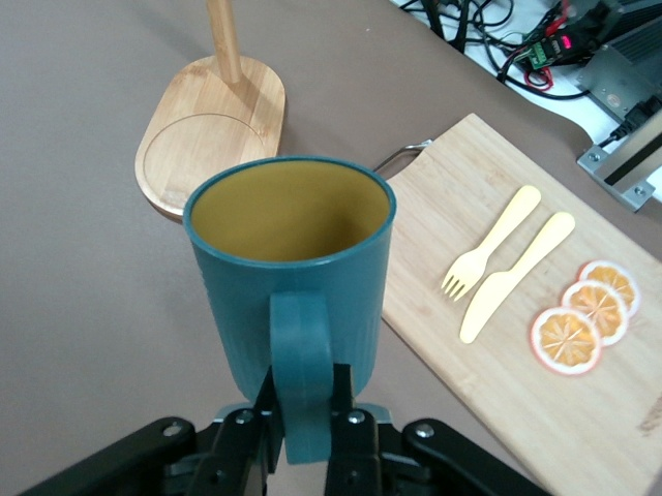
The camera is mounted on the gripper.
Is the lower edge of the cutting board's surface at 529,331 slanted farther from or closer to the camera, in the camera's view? closer to the camera
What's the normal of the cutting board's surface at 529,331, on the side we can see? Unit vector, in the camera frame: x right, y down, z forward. [0.05, -0.41, -0.91]
